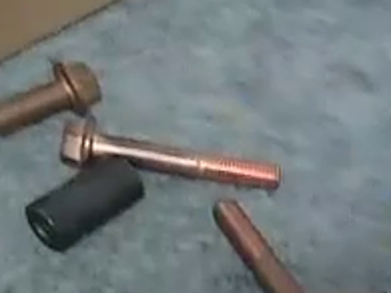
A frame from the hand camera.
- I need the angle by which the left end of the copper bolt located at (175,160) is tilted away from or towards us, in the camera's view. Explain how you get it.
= Ends: left (63,138); right (280,180)
Axis, right to left (right, down, forward): (-0.98, -0.19, -0.09)
Result: towards us by 4 degrees
